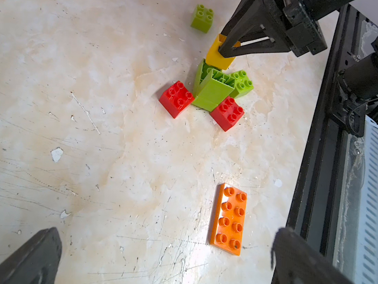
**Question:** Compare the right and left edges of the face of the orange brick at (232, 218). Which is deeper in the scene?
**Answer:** the right edge

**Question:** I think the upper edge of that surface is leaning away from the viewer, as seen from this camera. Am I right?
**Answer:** yes

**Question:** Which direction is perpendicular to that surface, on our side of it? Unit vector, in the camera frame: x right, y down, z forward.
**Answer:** (0.31, -0.38, -0.87)

